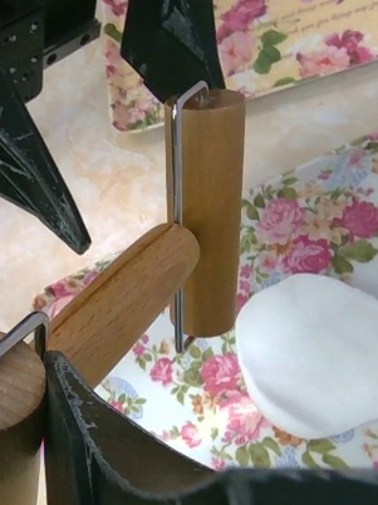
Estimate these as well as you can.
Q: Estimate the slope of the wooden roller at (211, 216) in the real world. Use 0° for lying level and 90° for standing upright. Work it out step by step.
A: Ends: upper (209, 90); lower (214, 337)
Axis, lower to upper (right, down, forward): (-0.04, -0.94, -0.34)
Up: (-0.26, -0.31, -0.92)
Result: 37 degrees
